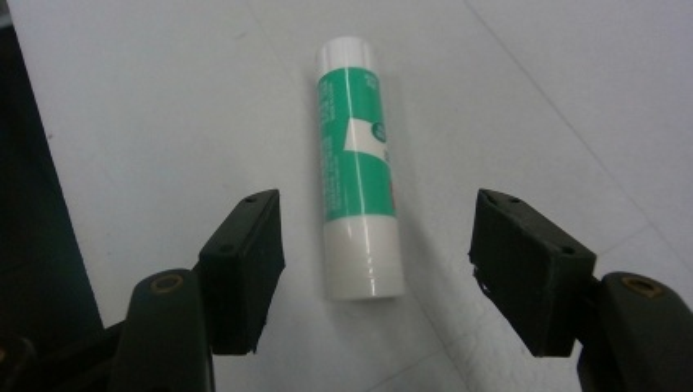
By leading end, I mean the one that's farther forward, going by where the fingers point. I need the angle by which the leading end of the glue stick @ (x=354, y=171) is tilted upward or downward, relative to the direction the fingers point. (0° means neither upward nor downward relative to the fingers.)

Upward by 55 degrees.

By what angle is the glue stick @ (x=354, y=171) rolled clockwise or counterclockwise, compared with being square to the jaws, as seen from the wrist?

Counterclockwise by 5 degrees.

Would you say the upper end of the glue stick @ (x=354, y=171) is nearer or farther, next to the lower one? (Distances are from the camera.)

Farther.

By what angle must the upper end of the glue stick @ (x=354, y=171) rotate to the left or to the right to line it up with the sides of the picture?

Turn it to the right by 4 degrees.

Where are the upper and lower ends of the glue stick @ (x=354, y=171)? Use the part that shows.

(x=344, y=37) and (x=364, y=298)

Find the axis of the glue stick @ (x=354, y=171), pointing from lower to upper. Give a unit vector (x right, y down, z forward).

x=-0.06, y=-0.95, z=0.29

